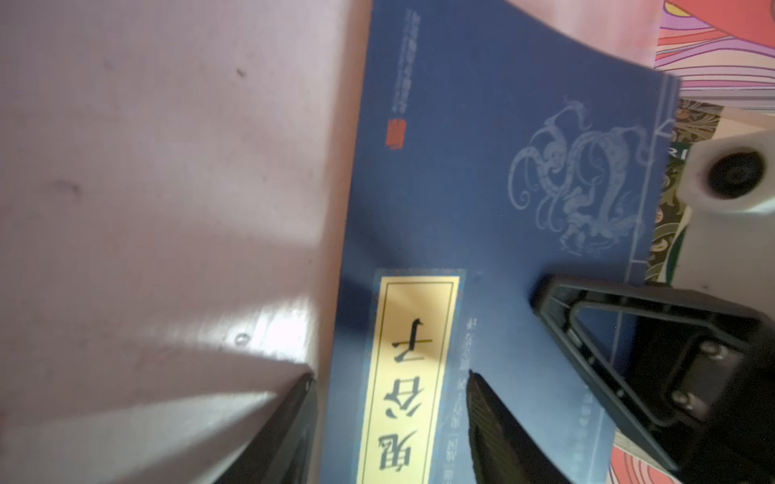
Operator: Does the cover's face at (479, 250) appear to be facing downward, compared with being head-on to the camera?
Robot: yes
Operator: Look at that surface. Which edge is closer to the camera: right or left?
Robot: left
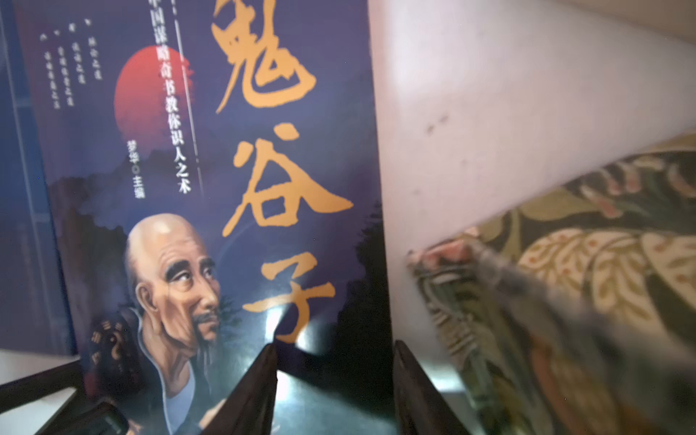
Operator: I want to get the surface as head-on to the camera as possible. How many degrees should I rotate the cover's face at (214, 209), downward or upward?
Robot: turn it up by 8°
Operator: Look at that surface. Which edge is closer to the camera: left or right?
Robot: right
